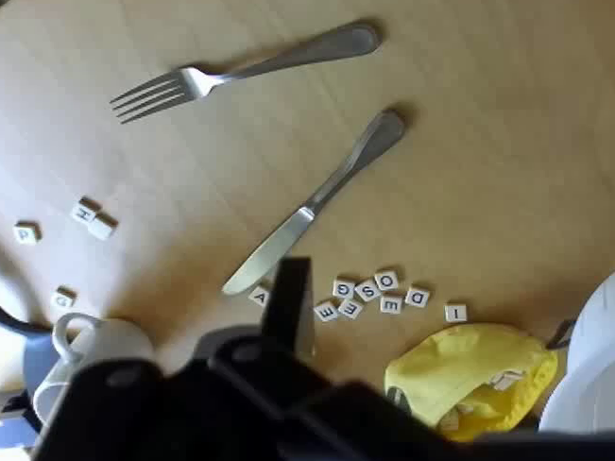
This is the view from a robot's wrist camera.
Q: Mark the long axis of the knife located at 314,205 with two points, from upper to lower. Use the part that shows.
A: 399,116 and 227,296
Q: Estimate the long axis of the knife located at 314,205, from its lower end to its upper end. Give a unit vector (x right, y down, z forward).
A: [0.58, -0.59, -0.56]
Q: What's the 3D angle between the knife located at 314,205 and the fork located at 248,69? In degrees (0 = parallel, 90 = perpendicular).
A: 33 deg
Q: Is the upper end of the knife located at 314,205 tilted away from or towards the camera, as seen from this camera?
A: towards the camera
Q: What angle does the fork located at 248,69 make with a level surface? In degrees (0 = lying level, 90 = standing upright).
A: 1 deg
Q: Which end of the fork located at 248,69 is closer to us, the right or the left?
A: the right end
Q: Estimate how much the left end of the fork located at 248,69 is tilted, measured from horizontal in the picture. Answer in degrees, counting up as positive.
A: -16
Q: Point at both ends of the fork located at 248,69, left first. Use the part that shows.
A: 112,107 and 378,33
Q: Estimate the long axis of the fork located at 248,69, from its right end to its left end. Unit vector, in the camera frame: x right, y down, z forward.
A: [-0.91, 0.18, 0.38]
